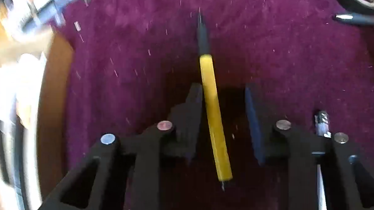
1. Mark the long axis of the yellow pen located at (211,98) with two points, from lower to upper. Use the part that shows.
(226,182) and (199,12)
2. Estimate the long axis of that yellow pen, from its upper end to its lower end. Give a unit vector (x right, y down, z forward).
(0.09, 0.96, -0.25)
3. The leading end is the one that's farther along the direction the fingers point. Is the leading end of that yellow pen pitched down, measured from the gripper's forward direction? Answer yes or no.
no
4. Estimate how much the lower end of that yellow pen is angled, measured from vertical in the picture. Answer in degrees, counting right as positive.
9
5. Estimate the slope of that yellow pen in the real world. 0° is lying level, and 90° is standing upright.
2°
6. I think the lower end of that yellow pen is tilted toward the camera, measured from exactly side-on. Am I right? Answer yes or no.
yes
